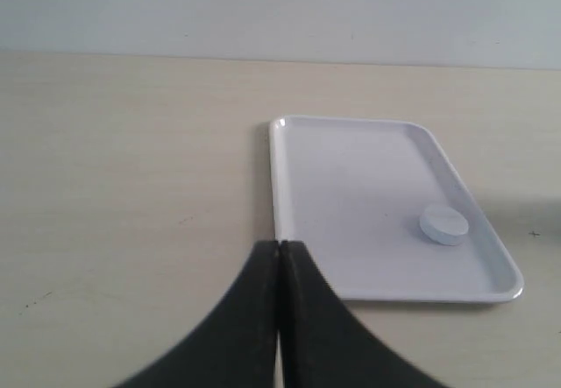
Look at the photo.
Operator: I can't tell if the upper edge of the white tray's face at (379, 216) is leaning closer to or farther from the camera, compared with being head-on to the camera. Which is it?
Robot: farther
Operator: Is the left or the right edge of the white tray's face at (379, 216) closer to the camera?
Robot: left
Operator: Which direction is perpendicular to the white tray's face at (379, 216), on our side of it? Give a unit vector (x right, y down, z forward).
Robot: [0.10, -0.76, -0.64]
